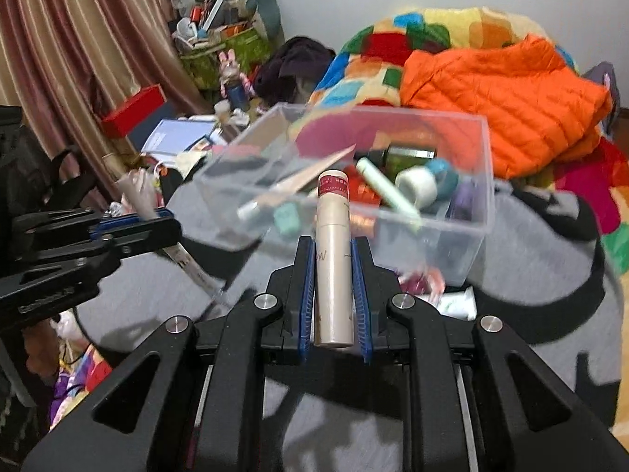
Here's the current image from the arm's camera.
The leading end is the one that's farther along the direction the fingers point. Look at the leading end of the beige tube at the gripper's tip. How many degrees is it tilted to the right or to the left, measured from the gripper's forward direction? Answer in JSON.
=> {"direction": "none", "degrees": 0}
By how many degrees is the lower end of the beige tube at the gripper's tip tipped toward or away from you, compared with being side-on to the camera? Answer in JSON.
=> {"direction": "toward", "degrees": 32}
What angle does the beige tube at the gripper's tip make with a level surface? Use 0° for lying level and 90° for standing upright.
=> 9 degrees
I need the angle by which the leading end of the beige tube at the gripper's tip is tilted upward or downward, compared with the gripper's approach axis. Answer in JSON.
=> {"direction": "up", "degrees": 30}
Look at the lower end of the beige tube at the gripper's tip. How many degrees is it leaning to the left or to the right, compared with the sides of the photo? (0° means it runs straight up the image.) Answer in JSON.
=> {"direction": "right", "degrees": 1}
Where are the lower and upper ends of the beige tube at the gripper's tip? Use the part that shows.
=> [334, 348] and [332, 169]
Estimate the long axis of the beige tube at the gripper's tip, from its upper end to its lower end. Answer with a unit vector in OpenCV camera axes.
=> [-0.03, 0.84, -0.55]
